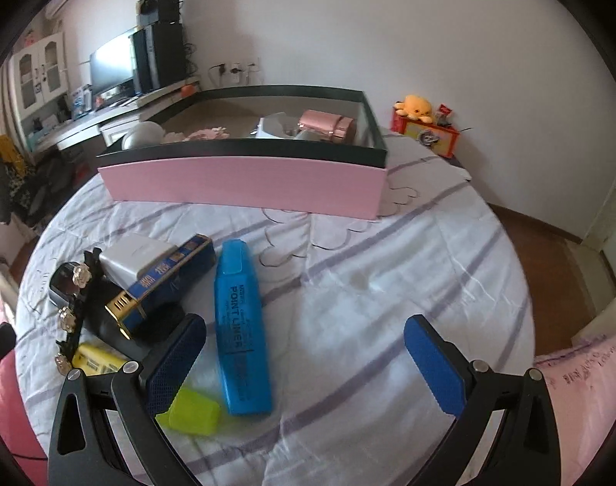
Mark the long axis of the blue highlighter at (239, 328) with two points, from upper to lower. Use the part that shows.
(233, 239) and (252, 414)
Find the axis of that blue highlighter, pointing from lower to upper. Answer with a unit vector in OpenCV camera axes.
x=-0.23, y=-0.74, z=0.63
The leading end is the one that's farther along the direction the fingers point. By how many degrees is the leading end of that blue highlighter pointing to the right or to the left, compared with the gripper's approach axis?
to the left by 15 degrees
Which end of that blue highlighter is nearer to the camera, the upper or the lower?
the lower end
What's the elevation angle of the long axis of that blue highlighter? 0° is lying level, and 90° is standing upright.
2 degrees
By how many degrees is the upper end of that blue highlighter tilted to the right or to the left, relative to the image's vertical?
to the left by 6 degrees
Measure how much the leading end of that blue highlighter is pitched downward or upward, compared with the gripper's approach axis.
upward by 36 degrees
